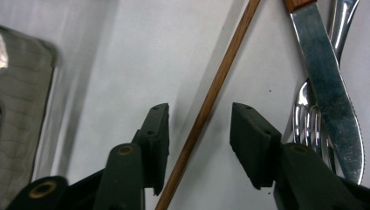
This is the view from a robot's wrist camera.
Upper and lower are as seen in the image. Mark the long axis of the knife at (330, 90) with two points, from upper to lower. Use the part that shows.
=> (303, 7) and (360, 183)
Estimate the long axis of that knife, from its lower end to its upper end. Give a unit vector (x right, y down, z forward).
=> [-0.32, -0.95, -0.02]
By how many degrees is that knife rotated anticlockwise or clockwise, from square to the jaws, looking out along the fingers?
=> 19° anticlockwise
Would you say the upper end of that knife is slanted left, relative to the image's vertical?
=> yes
